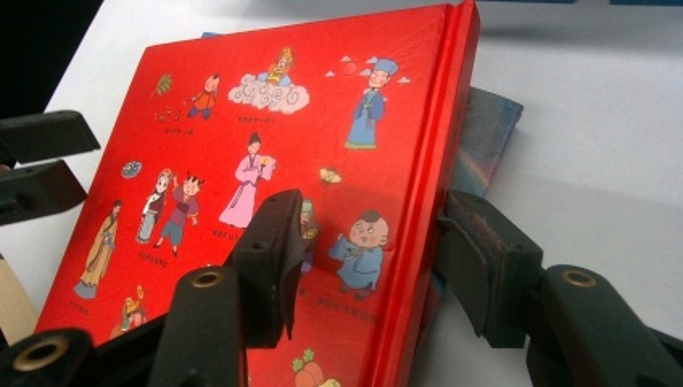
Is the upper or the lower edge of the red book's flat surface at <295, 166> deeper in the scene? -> Upper.
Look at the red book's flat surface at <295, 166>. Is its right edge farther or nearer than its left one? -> Nearer.
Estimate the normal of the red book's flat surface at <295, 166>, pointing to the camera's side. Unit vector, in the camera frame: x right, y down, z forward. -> [-0.45, -0.27, -0.85]
